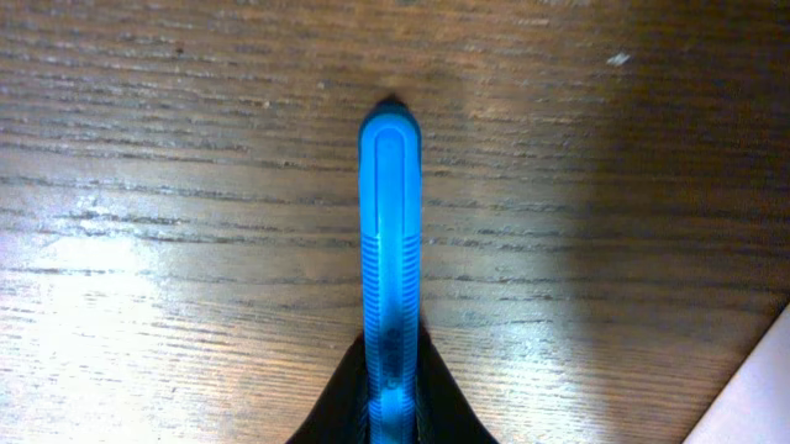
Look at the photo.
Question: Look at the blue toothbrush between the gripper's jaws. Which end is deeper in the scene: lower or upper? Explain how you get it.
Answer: Ends: upper column 384, row 100; lower column 396, row 442
Axis, lower to upper (right, down, forward): x=-0.03, y=-0.96, z=-0.27
Result: the lower end

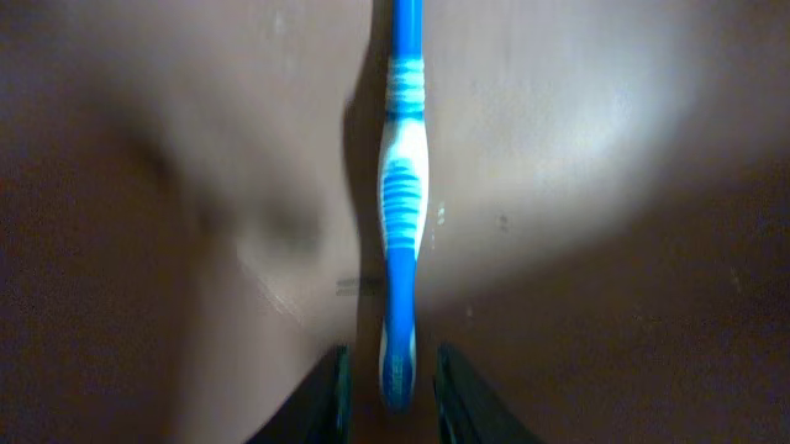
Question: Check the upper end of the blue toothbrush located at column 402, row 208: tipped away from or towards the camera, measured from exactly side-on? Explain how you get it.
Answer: Ends: upper column 407, row 0; lower column 397, row 410
Axis, lower to upper (right, down, forward): x=0.02, y=-0.92, z=-0.39
Result: towards the camera

